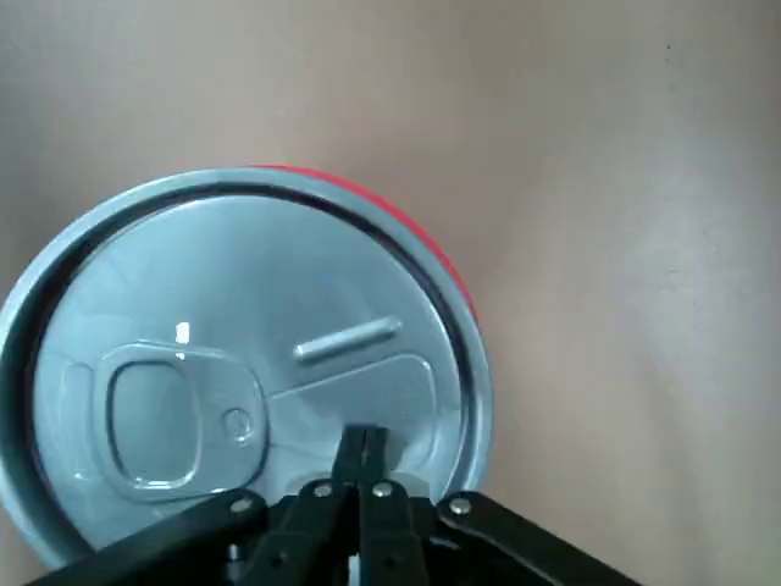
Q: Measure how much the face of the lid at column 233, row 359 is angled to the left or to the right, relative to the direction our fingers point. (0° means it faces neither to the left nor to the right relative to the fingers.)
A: right by 2 degrees
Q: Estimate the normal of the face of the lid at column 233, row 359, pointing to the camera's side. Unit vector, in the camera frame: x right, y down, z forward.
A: (0.02, 0.05, -1.00)
